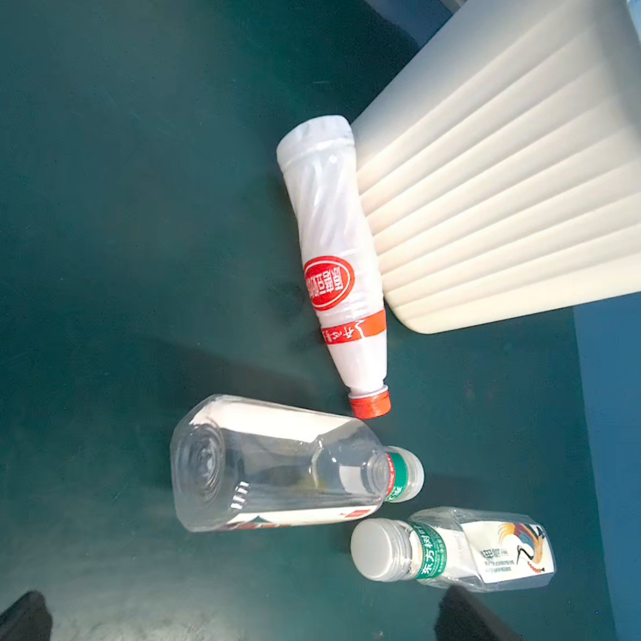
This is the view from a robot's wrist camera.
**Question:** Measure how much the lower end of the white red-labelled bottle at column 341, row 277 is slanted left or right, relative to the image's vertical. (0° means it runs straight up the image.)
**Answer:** 13 degrees right.

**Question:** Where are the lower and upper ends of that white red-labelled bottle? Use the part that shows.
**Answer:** column 373, row 417 and column 306, row 121

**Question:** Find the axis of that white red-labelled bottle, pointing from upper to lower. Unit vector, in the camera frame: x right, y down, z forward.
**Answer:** [0.26, 0.96, 0.14]

